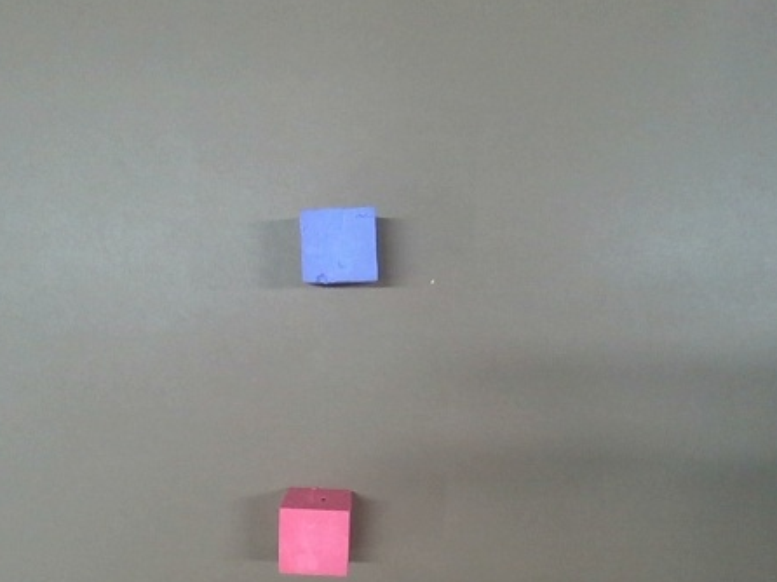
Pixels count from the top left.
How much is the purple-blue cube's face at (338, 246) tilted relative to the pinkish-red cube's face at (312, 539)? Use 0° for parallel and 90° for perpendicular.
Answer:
2°
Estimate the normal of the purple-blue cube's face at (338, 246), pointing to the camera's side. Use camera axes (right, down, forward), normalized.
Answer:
[0.03, 0.02, -1.00]
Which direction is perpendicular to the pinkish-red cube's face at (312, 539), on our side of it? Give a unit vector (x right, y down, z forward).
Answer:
[0.01, 0.00, -1.00]
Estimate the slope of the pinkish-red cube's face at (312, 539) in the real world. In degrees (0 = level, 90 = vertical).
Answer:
1°
